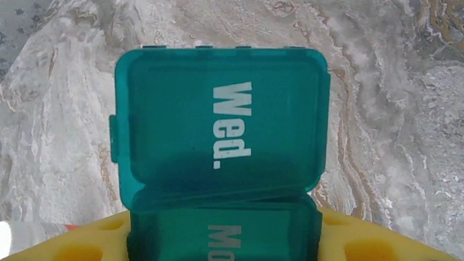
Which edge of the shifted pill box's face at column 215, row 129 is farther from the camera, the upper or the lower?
The lower edge.
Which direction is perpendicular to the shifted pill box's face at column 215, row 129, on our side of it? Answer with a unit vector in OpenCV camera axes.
x=0.01, y=0.24, z=-0.97
